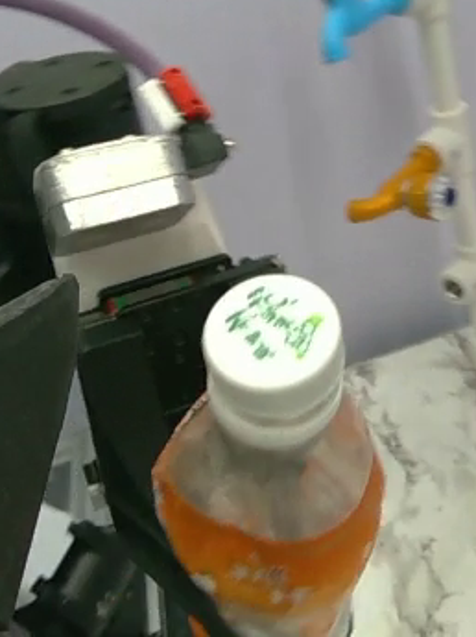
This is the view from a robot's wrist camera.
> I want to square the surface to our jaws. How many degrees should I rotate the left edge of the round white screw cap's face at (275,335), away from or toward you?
turn it toward me by 1°
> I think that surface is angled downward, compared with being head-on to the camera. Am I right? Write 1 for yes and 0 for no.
0
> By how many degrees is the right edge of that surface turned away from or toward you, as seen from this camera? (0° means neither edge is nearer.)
toward by 6°
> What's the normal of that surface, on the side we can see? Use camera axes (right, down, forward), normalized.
(-0.12, -0.61, -0.78)
